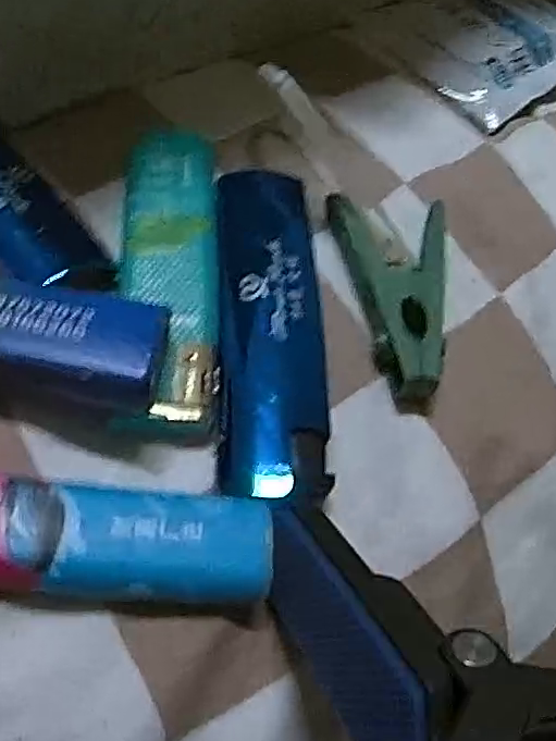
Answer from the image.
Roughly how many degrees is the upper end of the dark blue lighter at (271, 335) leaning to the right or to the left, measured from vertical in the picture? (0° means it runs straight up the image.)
left by 1°
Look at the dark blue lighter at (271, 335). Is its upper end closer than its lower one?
no
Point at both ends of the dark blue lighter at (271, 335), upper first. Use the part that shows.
(263, 169) and (267, 502)
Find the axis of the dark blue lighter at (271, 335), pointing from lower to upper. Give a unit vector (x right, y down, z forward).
[-0.01, -0.87, 0.48]
